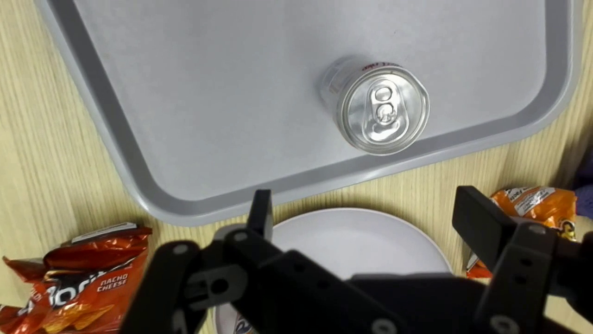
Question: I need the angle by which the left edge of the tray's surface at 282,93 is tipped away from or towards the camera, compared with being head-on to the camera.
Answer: 0°

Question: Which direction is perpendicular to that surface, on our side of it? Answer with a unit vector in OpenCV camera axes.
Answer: [0.05, 0.34, -0.94]

